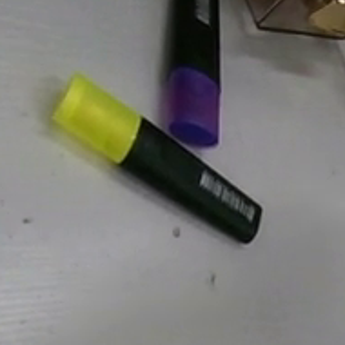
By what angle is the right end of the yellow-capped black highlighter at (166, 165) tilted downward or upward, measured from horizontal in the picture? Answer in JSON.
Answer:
{"direction": "down", "degrees": 33}
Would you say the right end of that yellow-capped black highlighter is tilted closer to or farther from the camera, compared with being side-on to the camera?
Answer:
farther
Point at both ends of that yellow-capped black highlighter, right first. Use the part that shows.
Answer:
(260, 227) and (62, 97)
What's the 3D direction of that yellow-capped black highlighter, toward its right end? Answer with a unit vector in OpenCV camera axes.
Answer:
x=0.81, y=0.50, z=0.31
